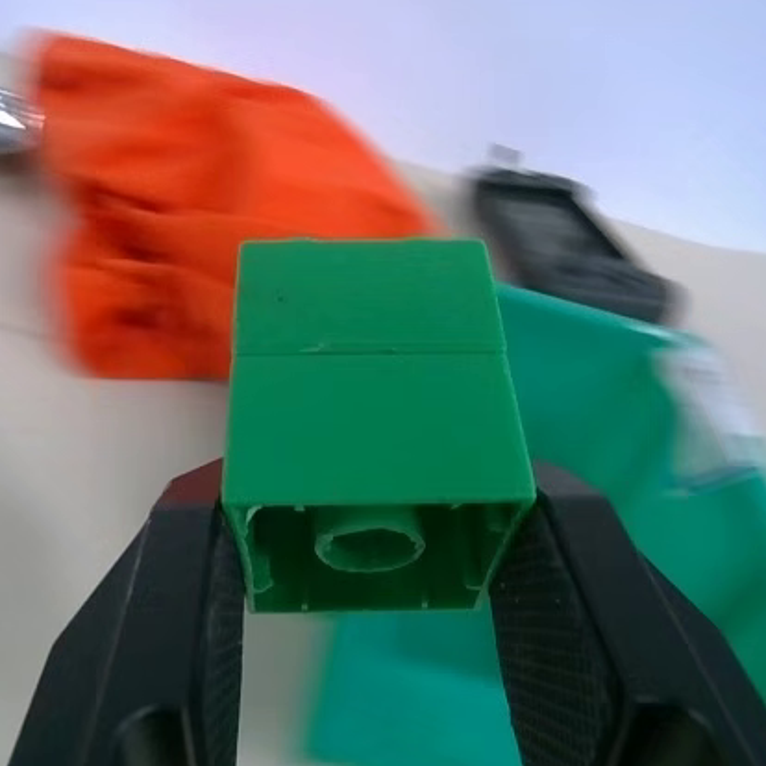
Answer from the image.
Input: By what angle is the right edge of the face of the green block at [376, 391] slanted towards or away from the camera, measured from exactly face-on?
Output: away by 2°
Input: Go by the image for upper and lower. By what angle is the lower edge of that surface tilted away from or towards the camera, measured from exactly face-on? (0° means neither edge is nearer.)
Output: towards by 38°
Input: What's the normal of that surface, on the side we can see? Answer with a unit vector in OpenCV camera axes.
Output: (0.03, -0.63, -0.78)
